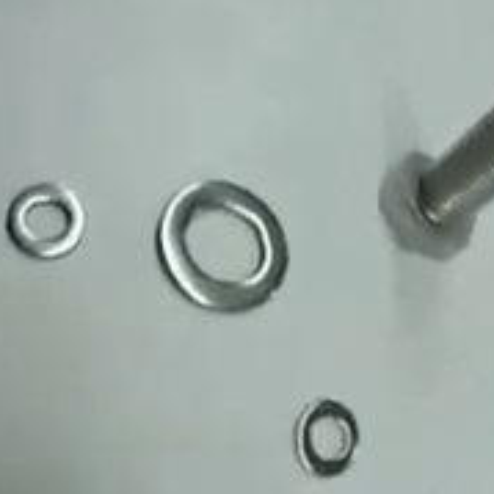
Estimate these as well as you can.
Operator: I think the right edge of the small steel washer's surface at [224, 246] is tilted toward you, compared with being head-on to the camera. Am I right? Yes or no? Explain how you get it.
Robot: Normal (right, down, forward): x=0.37, y=-0.39, z=-0.85
Result: No
